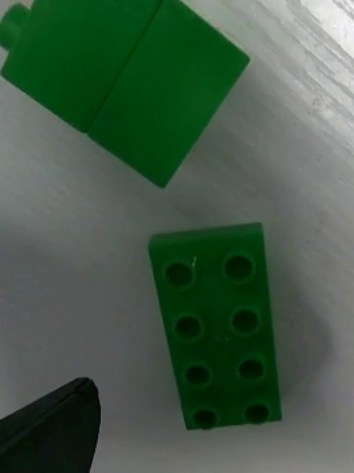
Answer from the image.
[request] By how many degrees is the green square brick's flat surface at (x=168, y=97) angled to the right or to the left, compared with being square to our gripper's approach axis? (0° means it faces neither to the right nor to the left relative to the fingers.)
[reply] Right by 4°.
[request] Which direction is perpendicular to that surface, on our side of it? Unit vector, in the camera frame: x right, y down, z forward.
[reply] x=-0.07, y=0.34, z=-0.94
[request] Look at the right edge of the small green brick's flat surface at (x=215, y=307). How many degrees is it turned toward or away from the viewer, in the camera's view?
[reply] Toward by 2°.
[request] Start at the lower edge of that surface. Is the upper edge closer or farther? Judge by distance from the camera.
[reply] Closer.
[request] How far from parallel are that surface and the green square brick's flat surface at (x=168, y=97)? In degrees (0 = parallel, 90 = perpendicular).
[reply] 3°.
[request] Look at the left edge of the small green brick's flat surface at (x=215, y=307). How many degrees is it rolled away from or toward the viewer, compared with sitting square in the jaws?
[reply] Toward by 1°.
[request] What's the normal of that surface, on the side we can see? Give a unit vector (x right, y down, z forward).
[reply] x=-0.10, y=0.30, z=-0.95
